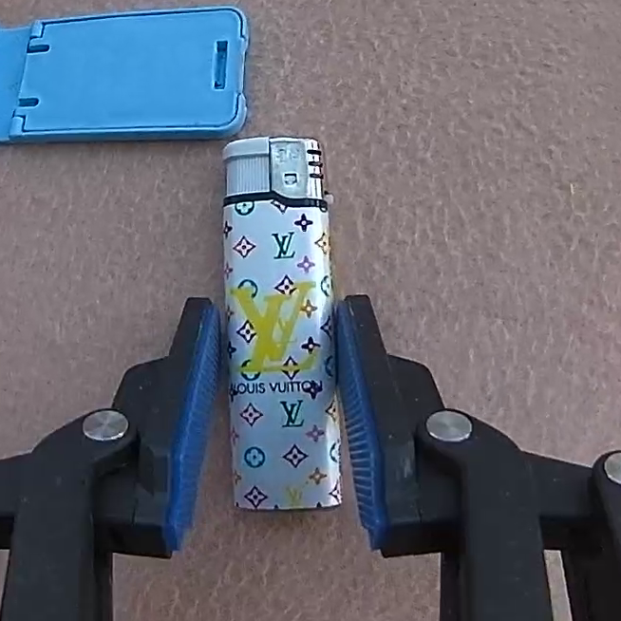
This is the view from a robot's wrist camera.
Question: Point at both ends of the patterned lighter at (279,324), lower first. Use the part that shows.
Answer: (287,511) and (271,136)

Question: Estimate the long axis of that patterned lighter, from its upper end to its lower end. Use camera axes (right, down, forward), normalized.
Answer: (0.05, 1.00, -0.02)

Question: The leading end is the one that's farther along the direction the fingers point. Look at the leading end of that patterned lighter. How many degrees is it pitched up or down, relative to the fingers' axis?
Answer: Up by 60°

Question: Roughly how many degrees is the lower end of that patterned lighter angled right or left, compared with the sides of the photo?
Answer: Right by 2°

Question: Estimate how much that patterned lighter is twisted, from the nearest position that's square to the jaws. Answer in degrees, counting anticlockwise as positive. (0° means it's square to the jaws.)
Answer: 3

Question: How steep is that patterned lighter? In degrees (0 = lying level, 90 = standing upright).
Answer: 4°

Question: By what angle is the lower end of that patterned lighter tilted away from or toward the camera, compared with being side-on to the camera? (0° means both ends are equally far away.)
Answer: 0°

